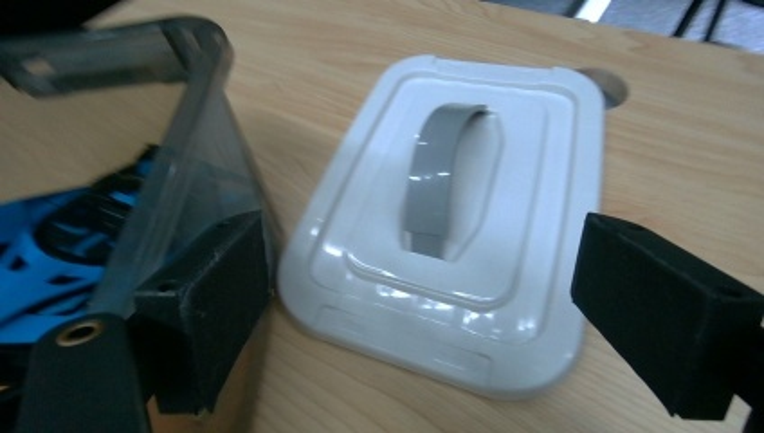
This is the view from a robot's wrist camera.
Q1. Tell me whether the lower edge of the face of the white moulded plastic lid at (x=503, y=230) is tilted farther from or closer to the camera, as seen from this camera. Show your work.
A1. Normal (right, down, forward): (-0.14, -0.56, -0.82)
Result: Closer.

